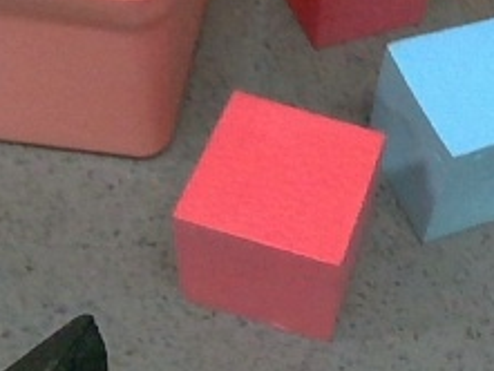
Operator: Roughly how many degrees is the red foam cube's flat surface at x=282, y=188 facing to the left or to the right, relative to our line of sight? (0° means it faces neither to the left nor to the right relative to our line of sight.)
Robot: right by 3 degrees
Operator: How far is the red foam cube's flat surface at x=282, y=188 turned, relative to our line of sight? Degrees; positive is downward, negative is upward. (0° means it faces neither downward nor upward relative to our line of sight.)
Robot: -34
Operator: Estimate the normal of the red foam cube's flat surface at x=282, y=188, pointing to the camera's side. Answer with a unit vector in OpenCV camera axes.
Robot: [0.01, -0.56, -0.83]
